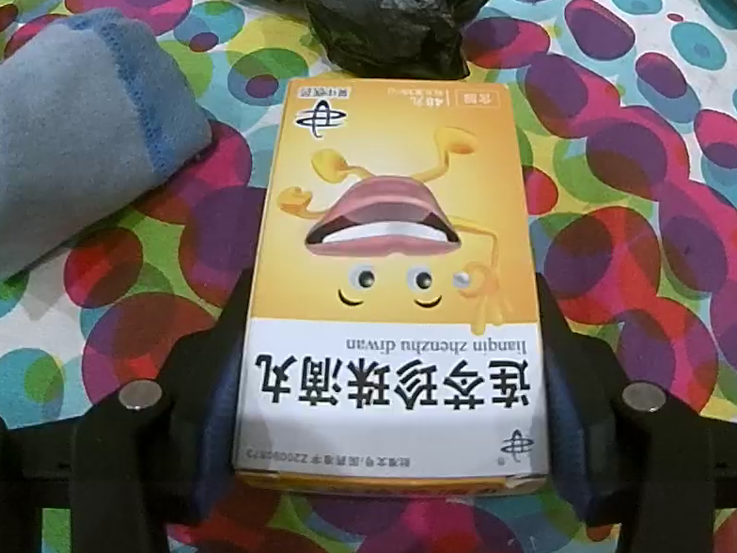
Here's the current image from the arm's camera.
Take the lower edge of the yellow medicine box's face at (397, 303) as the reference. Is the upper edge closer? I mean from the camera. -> No
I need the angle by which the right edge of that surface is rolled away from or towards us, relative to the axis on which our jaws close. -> 0°
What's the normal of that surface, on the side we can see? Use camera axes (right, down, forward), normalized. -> x=-0.03, y=-0.41, z=-0.91
